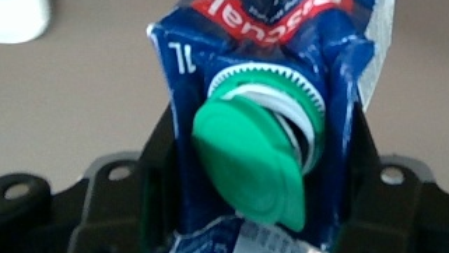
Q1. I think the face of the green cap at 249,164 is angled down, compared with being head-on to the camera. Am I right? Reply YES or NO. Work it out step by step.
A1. Normal (right, down, forward): [-0.53, 0.54, -0.66]
Result: YES

